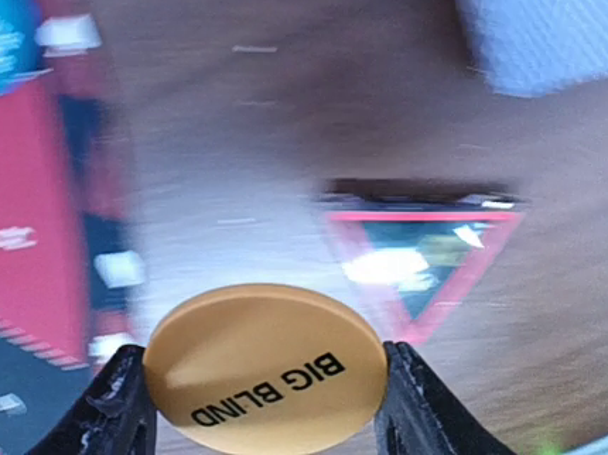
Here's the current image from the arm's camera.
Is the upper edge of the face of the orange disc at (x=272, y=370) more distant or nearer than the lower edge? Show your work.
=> Normal (right, down, forward): (0.03, 0.37, -0.93)
Result: Nearer
